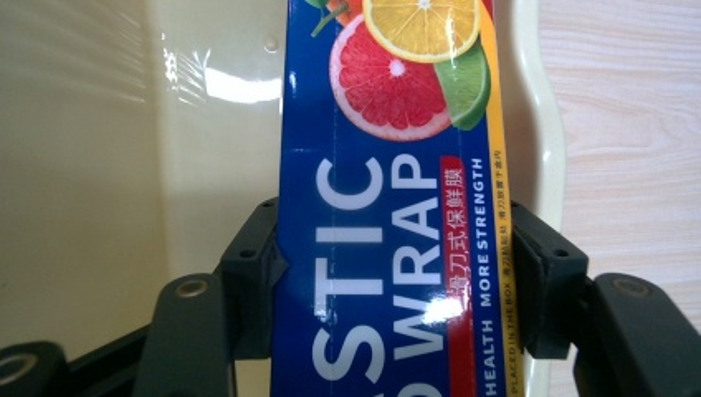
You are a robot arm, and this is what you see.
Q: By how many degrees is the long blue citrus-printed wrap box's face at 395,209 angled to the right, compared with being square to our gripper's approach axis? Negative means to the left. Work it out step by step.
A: Normal (right, down, forward): [0.02, -0.15, -0.99]
Fingers: [0.00, -0.30, 0.95]
Result: 2
